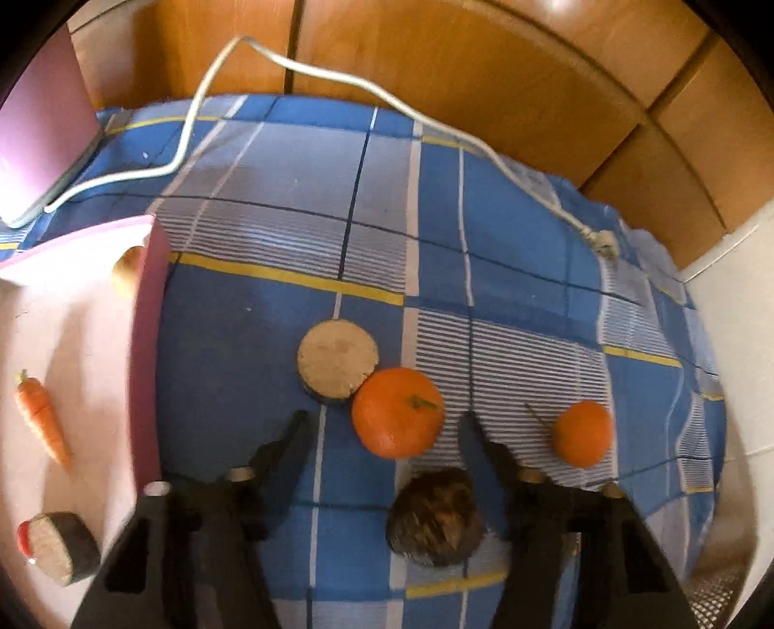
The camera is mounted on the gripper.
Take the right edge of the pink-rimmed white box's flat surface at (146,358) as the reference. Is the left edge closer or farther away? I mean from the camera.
closer

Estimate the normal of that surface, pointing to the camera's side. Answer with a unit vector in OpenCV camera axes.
(0.93, -0.04, 0.36)

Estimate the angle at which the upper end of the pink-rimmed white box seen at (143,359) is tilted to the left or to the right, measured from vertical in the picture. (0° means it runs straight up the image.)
3° right

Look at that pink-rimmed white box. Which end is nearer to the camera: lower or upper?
lower

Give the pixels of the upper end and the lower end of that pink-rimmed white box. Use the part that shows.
(165,226) and (152,494)

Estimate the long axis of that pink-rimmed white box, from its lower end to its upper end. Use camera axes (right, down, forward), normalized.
(-0.17, -0.91, 0.36)

